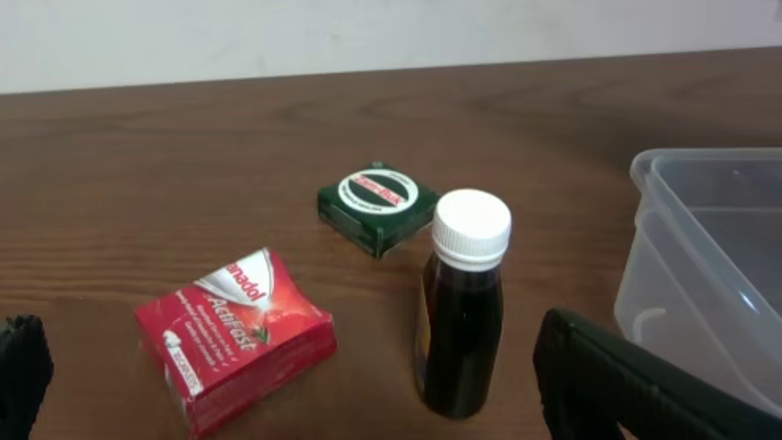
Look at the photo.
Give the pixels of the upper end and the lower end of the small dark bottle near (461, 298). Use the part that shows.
(474, 190) and (447, 416)

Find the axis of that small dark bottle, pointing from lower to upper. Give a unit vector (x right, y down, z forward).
(0.04, -0.85, -0.53)

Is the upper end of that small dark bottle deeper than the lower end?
No

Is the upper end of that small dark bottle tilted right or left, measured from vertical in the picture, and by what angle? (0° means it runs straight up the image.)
7 degrees right

